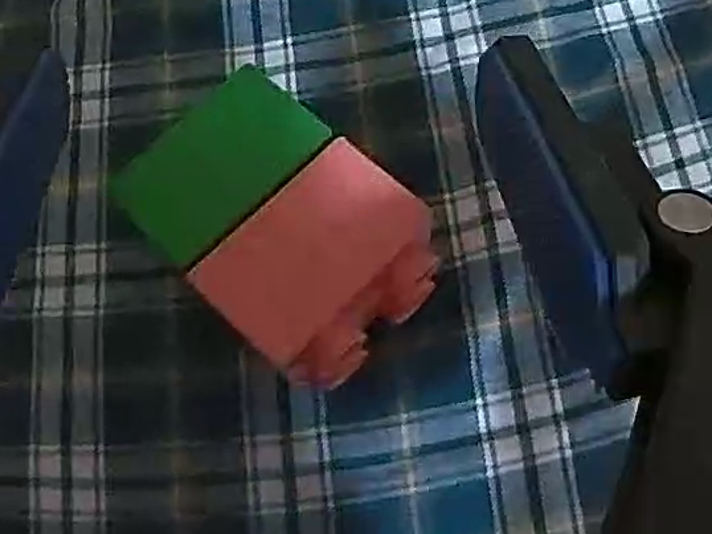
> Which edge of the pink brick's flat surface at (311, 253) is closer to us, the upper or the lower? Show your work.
Normal (right, down, forward): [-0.02, -0.23, -0.97]
Result: Lower
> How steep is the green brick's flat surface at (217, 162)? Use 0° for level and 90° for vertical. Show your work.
Normal (right, down, forward): [-0.05, -0.27, -0.96]
Up: [-0.05, -0.26, -0.96]
Result: 0 deg
